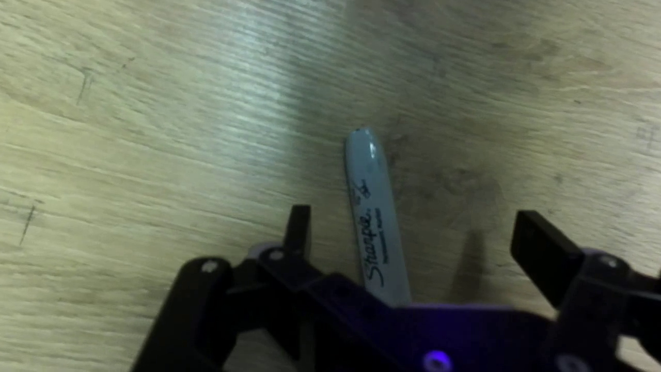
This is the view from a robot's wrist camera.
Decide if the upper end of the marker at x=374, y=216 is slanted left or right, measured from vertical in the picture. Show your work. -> Ends: upper x=358, y=128; lower x=391, y=307
Result: left
